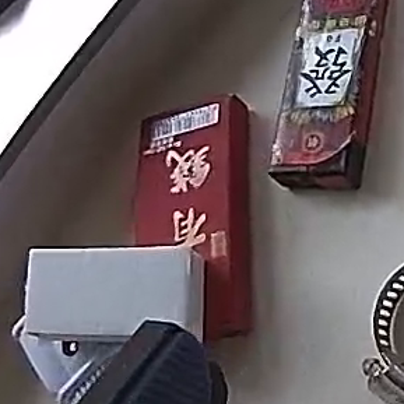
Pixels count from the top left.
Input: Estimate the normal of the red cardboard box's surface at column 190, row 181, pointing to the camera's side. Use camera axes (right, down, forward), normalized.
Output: x=-0.53, y=-0.34, z=-0.77
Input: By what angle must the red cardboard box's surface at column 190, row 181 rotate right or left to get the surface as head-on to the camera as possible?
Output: Turn it right by 35 degrees.
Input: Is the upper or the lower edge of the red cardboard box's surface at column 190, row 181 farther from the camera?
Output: Upper.
